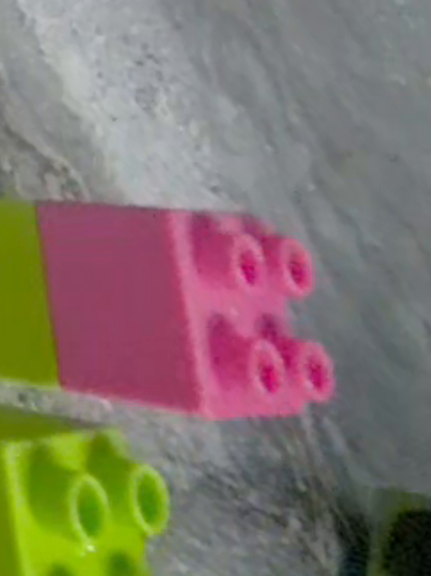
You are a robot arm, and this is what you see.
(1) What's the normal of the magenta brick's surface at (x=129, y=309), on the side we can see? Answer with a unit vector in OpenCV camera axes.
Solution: [-0.40, 0.09, -0.91]
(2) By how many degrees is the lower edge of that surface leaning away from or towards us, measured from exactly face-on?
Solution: away by 6 degrees
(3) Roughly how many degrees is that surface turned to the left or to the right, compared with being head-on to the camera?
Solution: left by 26 degrees
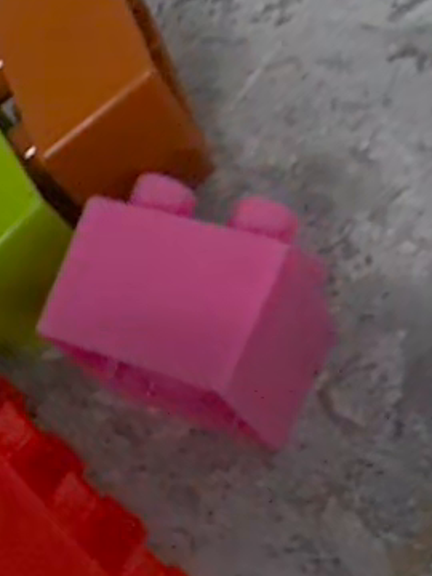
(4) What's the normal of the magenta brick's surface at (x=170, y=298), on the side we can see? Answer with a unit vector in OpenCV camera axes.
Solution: [-0.30, -0.34, -0.89]
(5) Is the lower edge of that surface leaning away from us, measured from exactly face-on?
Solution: no
